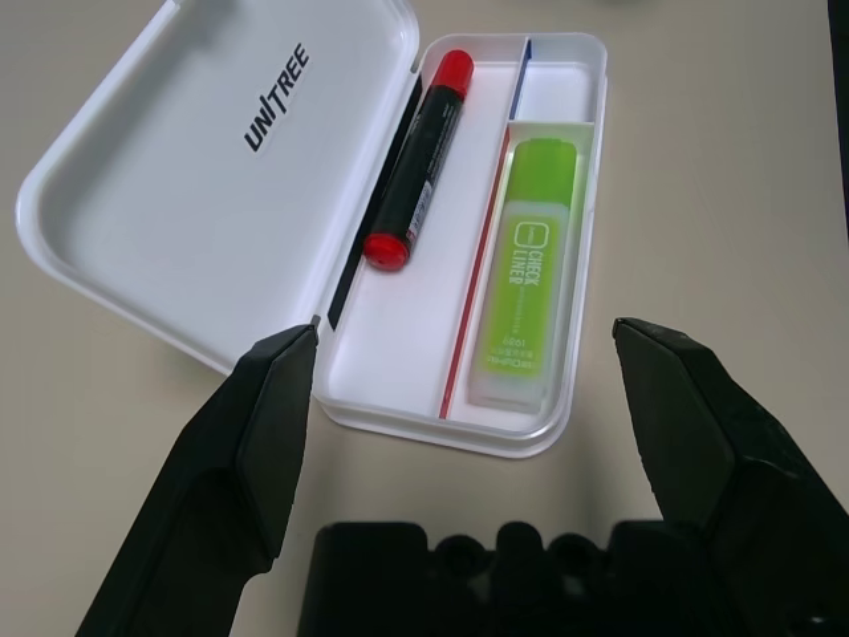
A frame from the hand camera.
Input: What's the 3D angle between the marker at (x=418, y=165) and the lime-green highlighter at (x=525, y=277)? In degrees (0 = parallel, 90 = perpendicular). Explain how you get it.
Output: Ends: lower (x=381, y=269); upper (x=460, y=50)
Axis, upper to lower (right, down, forward): (-0.25, 0.84, -0.47)
Other ends: upper (x=546, y=138); lower (x=504, y=410)
Other axis, lower to upper: (0.22, -0.86, 0.46)
Result: 2 degrees.
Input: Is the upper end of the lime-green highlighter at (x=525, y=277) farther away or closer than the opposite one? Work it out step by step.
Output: Ends: upper (x=546, y=138); lower (x=504, y=410)
Axis, lower to upper (right, down, forward): (0.22, -0.86, 0.46)
Result: Farther away.
